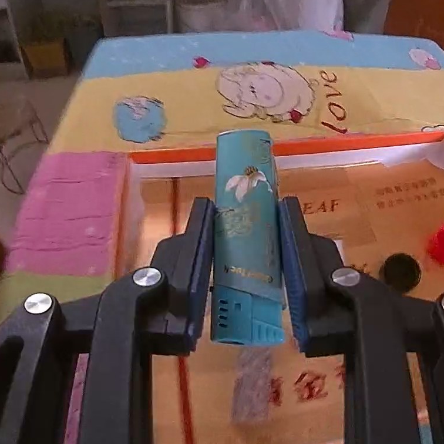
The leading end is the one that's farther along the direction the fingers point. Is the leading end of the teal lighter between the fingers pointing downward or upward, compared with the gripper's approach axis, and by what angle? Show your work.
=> Ends: upper column 244, row 129; lower column 248, row 347
Axis, lower to upper (right, down, forward): (0.02, -0.92, 0.39)
Fingers: (0.06, -0.53, 0.84)
Result: 35° upward.
